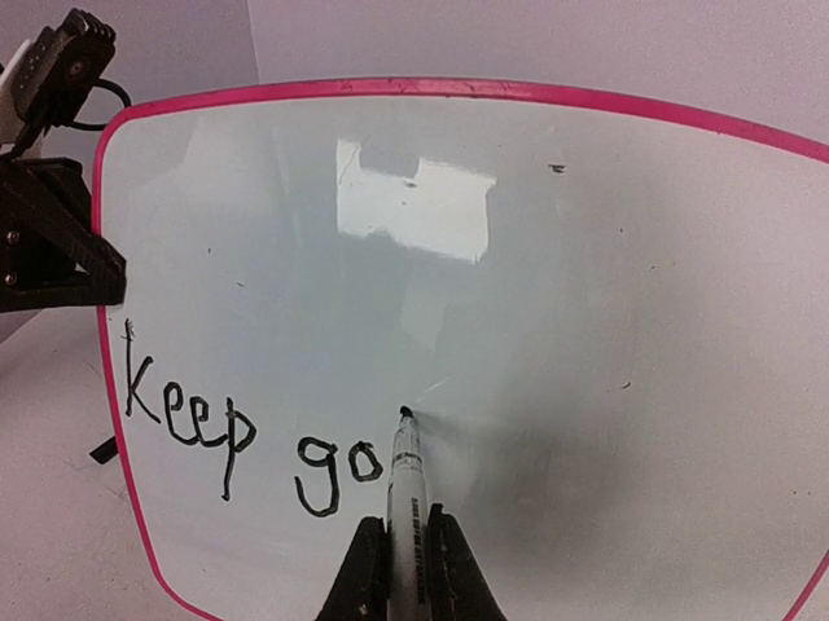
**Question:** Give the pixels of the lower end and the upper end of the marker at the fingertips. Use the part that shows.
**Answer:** x=409, y=620 and x=405, y=406

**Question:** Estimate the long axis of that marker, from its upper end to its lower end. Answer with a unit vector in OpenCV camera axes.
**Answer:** x=0.03, y=0.23, z=-0.97

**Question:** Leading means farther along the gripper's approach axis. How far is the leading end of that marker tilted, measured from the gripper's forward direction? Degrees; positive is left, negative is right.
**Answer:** 0

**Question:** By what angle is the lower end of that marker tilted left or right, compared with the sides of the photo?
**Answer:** 1 degree right.

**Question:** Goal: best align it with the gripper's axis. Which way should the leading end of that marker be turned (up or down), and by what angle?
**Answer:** Turn it 13 degrees up.

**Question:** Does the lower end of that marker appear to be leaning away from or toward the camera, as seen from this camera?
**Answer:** Toward the camera.

